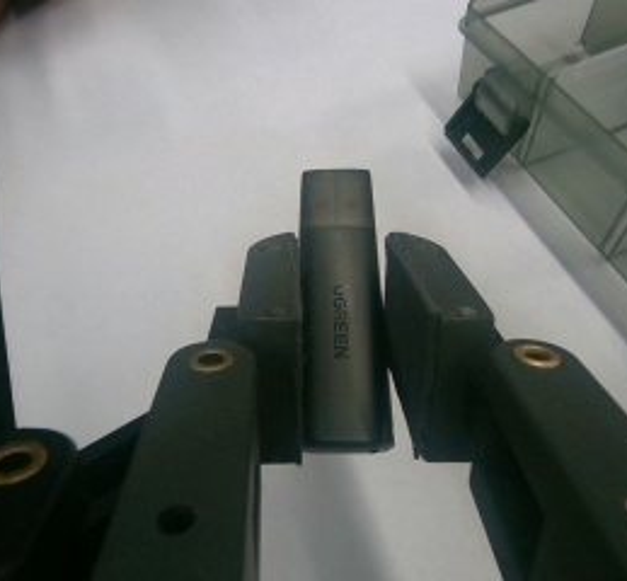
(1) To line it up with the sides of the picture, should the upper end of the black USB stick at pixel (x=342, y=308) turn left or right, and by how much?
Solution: turn it right by 5 degrees
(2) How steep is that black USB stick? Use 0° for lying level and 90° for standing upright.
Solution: 0 degrees
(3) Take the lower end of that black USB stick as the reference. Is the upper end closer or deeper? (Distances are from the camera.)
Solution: deeper
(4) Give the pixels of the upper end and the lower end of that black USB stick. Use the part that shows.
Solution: (x=330, y=169) and (x=354, y=450)
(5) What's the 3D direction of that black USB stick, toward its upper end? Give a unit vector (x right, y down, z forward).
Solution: x=-0.05, y=-0.86, z=0.51
